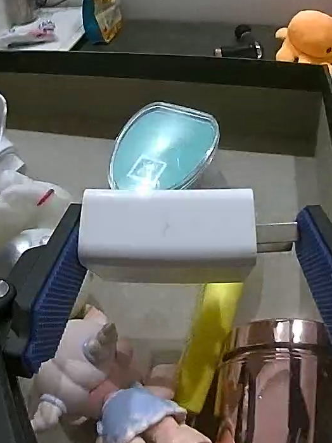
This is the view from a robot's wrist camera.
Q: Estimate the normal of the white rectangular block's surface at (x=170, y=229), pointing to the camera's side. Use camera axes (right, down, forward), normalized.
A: x=-0.10, y=-0.28, z=-0.96
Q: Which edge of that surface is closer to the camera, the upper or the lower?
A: The lower edge
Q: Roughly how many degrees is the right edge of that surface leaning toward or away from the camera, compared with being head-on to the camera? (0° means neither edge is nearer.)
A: Toward the camera by 5 degrees
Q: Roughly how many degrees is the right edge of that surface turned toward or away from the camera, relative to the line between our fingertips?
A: Toward the camera by 2 degrees
